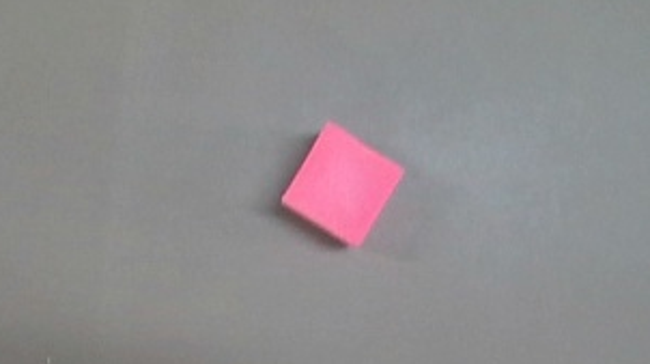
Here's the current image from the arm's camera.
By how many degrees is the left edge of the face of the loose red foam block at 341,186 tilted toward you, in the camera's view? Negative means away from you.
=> 6
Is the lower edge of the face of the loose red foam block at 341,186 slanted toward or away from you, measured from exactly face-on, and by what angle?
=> 3° toward.
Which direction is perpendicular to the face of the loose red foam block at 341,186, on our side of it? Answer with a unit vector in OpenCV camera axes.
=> [0.09, -0.05, -0.99]
